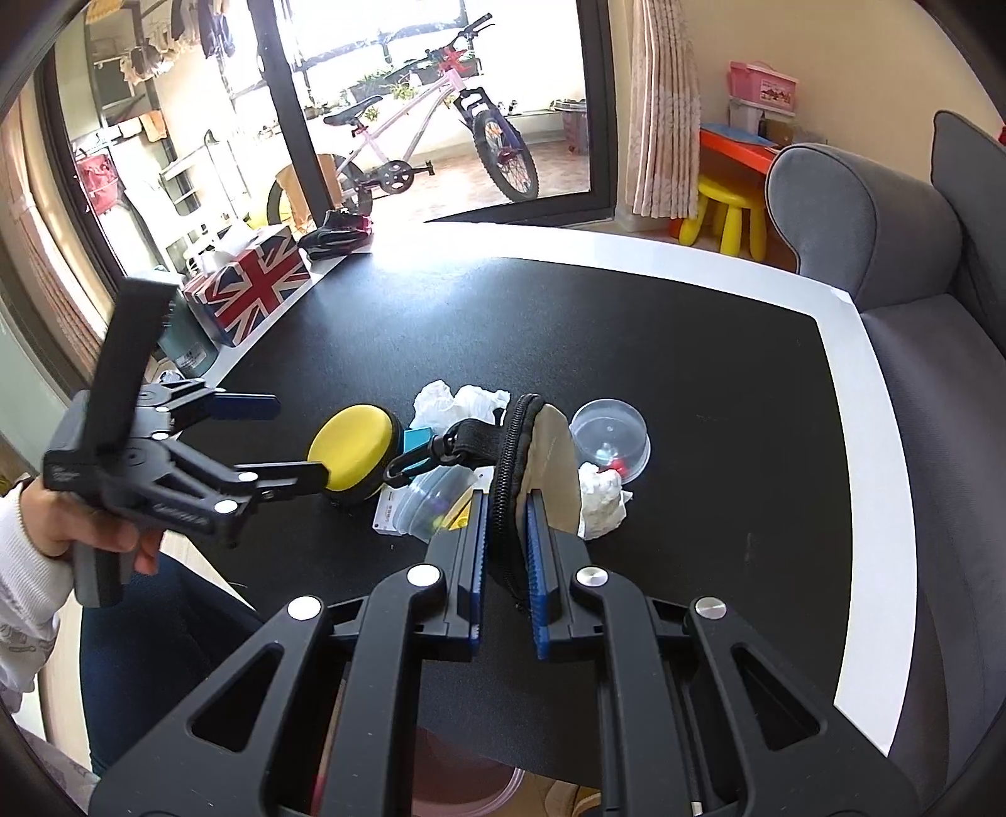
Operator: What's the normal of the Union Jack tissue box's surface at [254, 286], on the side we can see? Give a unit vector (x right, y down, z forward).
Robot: (0.89, 0.27, -0.38)
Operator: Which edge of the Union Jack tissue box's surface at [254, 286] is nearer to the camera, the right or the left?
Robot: Left
